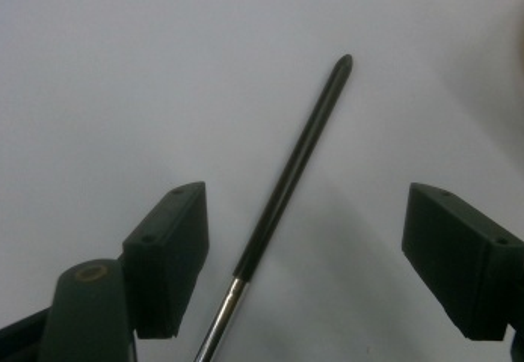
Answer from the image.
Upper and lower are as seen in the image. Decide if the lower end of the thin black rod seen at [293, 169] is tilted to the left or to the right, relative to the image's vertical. left
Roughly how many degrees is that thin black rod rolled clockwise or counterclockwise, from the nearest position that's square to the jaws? 28° CW
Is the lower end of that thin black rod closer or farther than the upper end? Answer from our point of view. closer
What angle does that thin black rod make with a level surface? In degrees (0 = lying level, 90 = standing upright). 1°
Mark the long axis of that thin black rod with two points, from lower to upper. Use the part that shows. [240, 279] and [349, 55]
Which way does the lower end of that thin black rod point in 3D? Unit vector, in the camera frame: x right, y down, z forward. x=-0.44, y=0.89, z=-0.09
